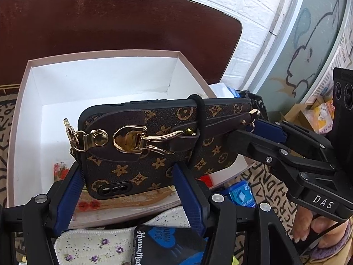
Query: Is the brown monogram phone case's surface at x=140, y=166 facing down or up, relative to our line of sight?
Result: Down
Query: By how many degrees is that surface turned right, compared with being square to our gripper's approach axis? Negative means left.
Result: 17
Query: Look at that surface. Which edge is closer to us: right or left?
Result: Left
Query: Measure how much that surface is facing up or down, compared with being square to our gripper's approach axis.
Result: 7° down
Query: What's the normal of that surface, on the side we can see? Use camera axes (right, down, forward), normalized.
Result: (0.52, 0.42, -0.75)
